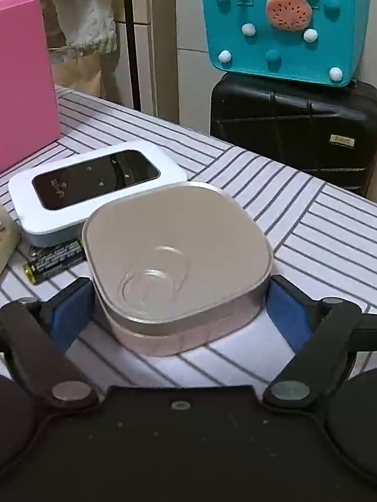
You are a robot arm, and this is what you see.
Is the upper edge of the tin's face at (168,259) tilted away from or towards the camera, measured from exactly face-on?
Away from the camera
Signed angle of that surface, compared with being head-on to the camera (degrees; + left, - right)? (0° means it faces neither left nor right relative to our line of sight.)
3
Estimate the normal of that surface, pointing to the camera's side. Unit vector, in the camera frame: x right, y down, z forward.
x=0.00, y=-0.64, z=-0.76
